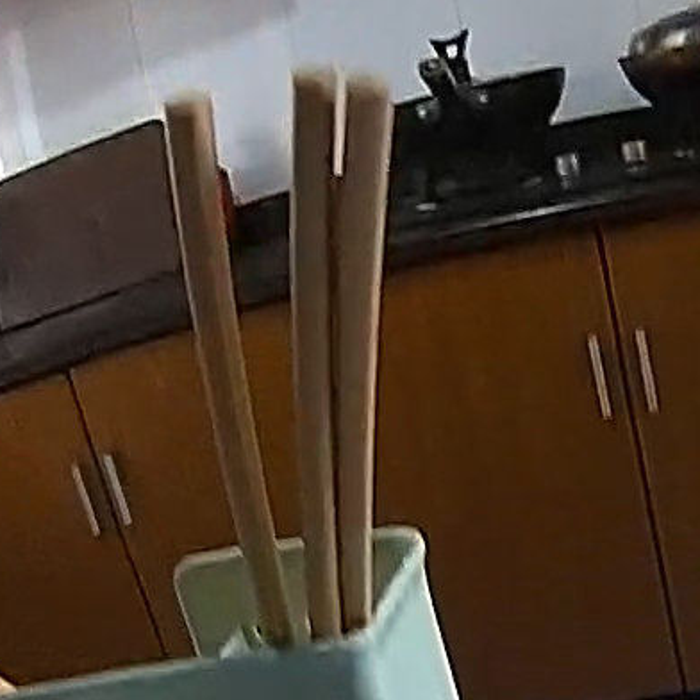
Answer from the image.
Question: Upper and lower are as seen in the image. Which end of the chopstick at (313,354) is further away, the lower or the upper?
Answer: Lower

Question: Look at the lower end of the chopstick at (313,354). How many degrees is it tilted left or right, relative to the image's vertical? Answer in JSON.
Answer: {"direction": "right", "degrees": 1}

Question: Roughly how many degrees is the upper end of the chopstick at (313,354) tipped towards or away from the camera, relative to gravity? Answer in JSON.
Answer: {"direction": "towards", "degrees": 26}

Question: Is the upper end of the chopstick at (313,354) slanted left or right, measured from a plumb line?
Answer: Right

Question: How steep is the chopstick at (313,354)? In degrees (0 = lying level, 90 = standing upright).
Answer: 62°

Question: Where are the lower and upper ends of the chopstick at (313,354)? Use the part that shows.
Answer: (327,640) and (317,69)

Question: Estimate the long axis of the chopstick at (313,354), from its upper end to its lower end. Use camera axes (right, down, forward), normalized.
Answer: (0.01, 0.84, 0.55)

